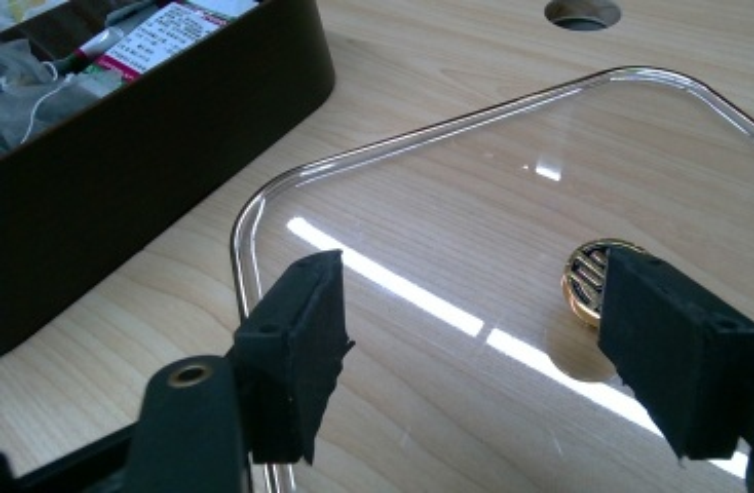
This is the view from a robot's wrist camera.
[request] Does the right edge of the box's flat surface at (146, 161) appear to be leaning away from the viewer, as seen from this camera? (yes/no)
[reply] Yes.
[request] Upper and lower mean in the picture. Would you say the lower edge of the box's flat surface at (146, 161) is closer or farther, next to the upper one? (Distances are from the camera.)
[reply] Farther.
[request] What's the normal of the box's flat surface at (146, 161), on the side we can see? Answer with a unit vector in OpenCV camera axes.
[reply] x=0.76, y=0.43, z=-0.49
